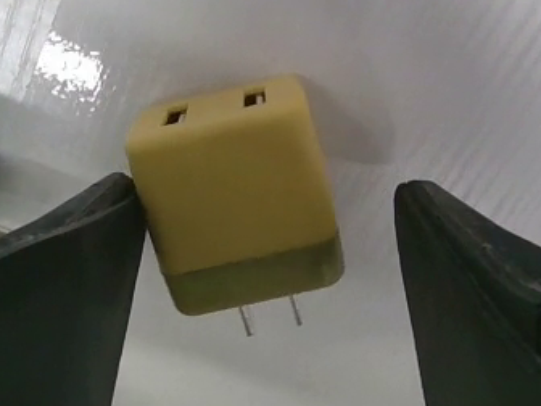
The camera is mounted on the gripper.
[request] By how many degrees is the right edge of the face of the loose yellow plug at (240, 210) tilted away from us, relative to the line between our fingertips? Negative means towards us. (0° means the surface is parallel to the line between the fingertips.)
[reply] 1
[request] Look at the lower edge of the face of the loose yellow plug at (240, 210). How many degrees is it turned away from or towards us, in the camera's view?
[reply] away by 24 degrees
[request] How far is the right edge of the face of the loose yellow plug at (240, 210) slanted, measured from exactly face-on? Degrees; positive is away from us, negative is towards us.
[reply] -2
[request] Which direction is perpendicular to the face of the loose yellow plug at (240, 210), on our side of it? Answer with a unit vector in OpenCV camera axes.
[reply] (0.01, 0.40, -0.92)
